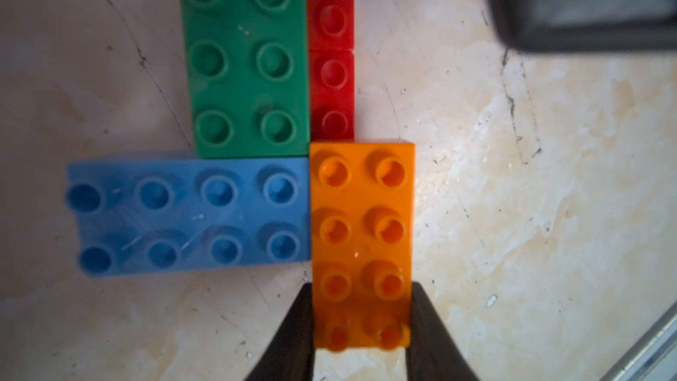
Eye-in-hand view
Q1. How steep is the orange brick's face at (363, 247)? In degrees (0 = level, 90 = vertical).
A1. 6°

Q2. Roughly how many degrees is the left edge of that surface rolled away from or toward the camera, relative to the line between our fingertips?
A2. Toward by 5°

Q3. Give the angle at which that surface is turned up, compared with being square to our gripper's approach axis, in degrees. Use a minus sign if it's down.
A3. 20

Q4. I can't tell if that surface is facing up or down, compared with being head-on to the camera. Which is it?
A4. Down

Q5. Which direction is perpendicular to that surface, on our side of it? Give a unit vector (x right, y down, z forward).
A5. (0.00, 0.24, -0.97)

